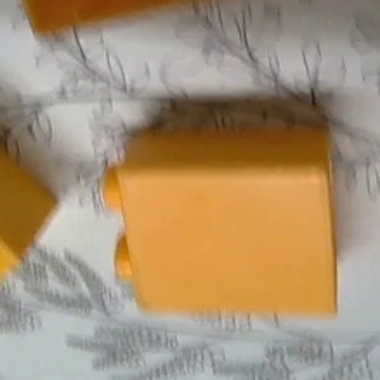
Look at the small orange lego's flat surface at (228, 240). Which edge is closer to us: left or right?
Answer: The right edge
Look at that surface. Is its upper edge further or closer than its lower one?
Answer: Closer
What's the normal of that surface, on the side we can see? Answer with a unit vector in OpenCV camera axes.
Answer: x=-0.19, y=0.52, z=-0.83
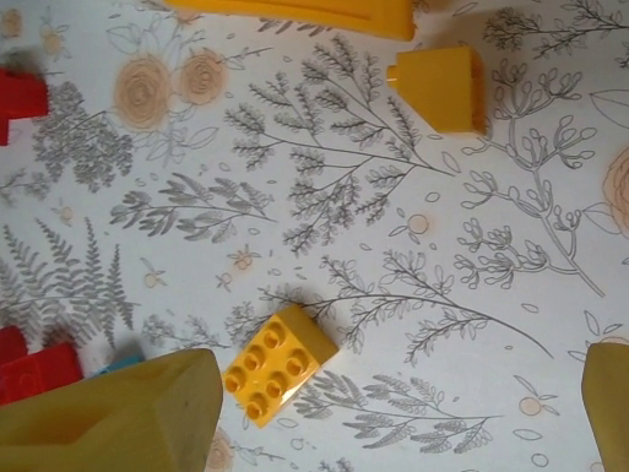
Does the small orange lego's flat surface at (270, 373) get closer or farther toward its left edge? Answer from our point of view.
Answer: Farther
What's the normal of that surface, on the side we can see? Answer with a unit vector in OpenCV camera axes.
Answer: x=-0.49, y=0.09, z=-0.87
